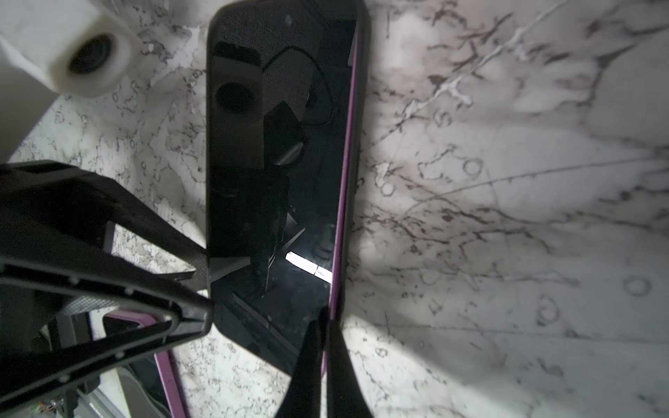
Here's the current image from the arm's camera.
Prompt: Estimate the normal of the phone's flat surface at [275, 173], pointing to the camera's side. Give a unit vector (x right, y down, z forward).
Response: [-0.35, 0.22, -0.91]

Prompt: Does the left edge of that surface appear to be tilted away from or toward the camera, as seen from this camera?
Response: Away.

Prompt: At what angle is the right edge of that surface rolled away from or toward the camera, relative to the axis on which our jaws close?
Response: 23° toward.

